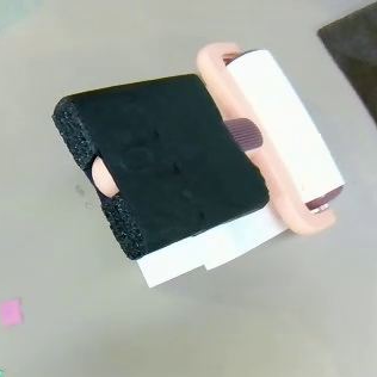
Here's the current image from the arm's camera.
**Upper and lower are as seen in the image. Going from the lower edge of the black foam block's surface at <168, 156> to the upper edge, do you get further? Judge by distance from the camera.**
yes

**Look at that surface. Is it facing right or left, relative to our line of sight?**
right

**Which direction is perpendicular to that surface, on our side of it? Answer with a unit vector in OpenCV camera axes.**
(0.53, -0.42, -0.73)

